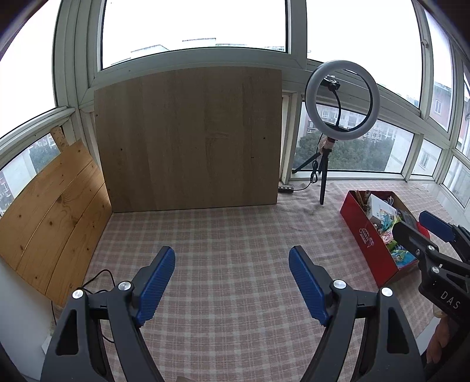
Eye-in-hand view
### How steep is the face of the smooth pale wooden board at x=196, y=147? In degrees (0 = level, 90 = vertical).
78°

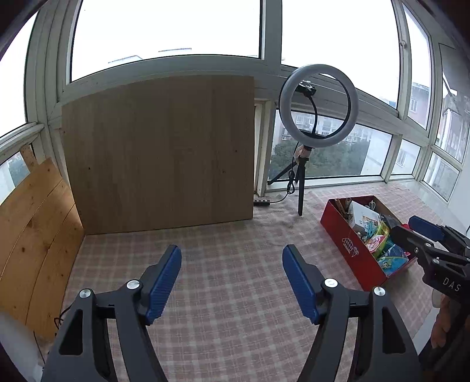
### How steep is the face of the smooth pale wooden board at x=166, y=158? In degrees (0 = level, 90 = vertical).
78°

